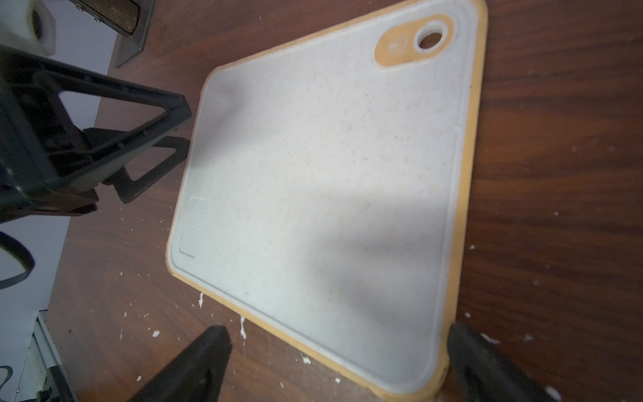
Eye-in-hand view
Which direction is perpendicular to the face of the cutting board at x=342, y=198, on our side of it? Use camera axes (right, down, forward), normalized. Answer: (-0.53, -0.17, -0.83)
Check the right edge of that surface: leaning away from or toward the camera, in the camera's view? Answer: Toward the camera
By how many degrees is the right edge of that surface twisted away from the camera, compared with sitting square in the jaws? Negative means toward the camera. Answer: -30
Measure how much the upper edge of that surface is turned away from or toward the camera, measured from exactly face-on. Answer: 11 degrees away from the camera
